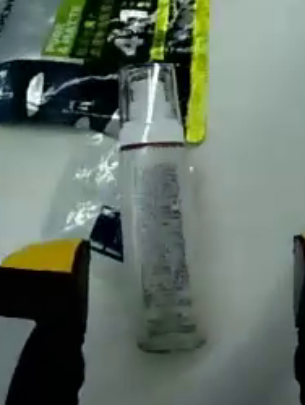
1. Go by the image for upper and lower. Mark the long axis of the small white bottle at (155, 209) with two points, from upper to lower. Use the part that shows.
(147, 64) and (167, 351)
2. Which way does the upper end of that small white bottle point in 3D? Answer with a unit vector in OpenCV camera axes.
[-0.06, -0.97, 0.23]
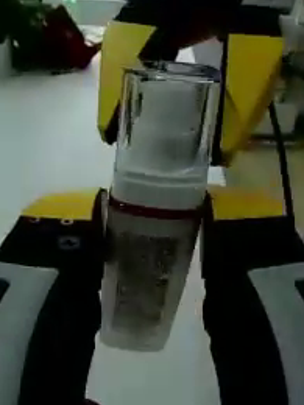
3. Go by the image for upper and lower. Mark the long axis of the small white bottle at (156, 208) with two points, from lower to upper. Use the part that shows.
(132, 349) and (175, 62)
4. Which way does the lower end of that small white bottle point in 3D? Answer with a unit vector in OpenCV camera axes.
[-0.12, 0.89, 0.44]
